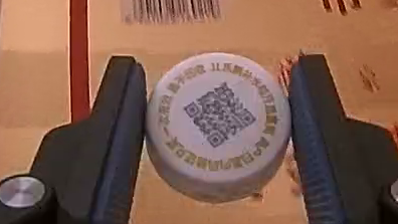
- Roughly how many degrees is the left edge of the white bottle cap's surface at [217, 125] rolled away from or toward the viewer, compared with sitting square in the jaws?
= away from the viewer by 2 degrees
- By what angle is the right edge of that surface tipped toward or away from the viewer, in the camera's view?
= toward the viewer by 1 degree
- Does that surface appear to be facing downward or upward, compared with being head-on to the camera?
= upward
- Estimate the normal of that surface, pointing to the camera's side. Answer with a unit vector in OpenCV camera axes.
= (-0.05, -0.33, -0.94)
